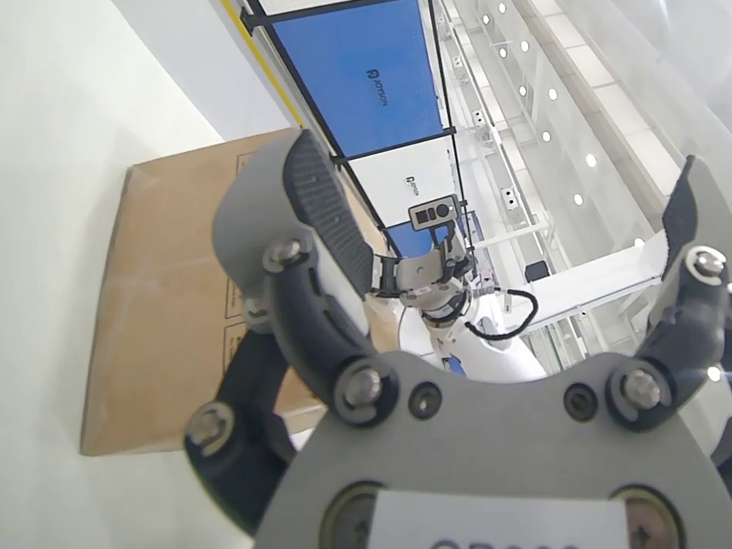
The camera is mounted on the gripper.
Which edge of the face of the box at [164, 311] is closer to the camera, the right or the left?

the right edge

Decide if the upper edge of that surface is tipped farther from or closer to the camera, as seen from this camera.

farther from the camera

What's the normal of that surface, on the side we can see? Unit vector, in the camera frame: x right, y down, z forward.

x=-0.31, y=-0.26, z=-0.91

